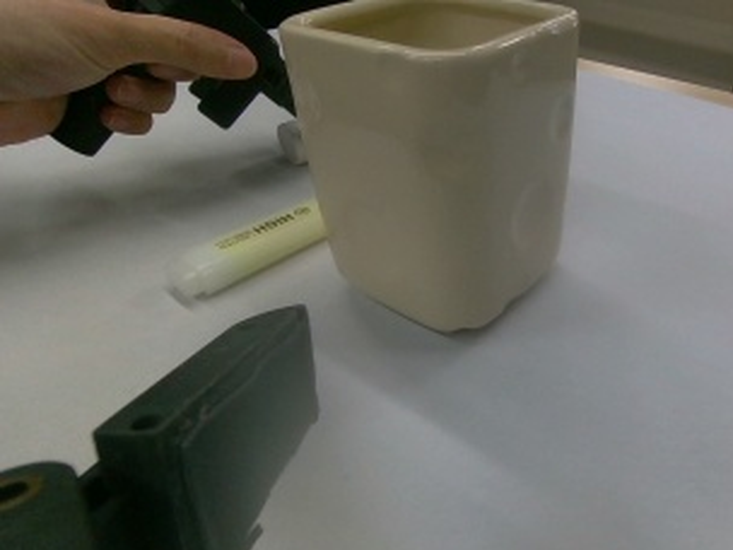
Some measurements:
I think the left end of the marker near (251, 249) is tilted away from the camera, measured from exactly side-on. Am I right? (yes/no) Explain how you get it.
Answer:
Ends: left (171, 285); right (324, 217)
Axis, right to left (right, down, forward): x=-0.79, y=0.44, z=-0.42
Result: no
